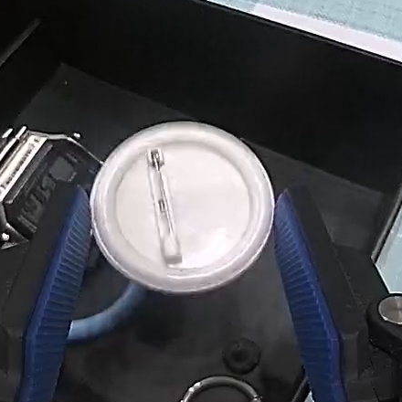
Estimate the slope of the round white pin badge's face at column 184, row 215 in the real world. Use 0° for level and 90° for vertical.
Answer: 11°.
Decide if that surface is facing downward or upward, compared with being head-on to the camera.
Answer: Up.
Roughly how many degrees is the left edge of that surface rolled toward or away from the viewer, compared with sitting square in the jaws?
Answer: 0°.
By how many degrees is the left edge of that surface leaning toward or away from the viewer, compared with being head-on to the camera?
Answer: 0°.
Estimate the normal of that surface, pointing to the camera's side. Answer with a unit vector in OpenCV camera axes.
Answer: (0.03, -0.36, -0.93)
